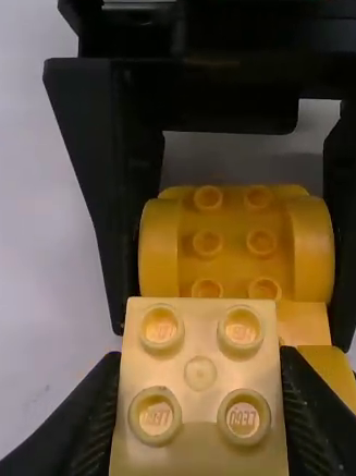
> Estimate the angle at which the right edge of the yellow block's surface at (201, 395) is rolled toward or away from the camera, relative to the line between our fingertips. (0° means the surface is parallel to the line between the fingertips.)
2° toward the camera
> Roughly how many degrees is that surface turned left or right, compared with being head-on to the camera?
2° left
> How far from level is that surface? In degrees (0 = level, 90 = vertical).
2°
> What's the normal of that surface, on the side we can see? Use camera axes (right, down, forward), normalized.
x=-0.08, y=-0.46, z=-0.89
